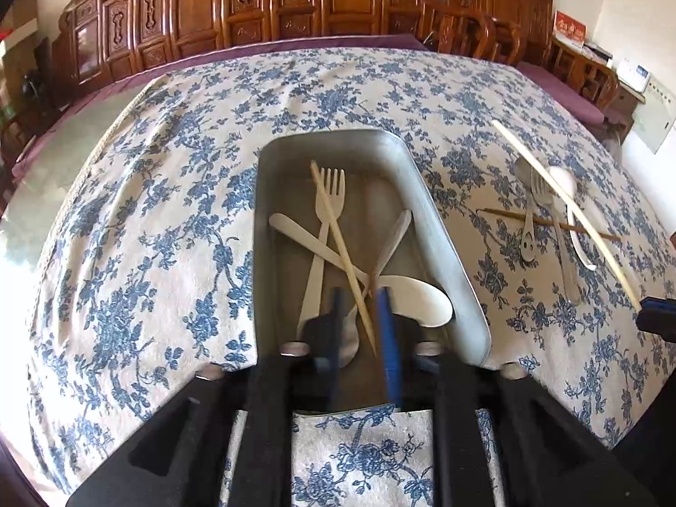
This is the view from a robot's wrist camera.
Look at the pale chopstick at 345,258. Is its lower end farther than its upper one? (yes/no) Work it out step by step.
Ends: lower 379,355; upper 312,160
Axis, upper to lower (right, down, forward): (0.28, 0.85, -0.44)
Result: No
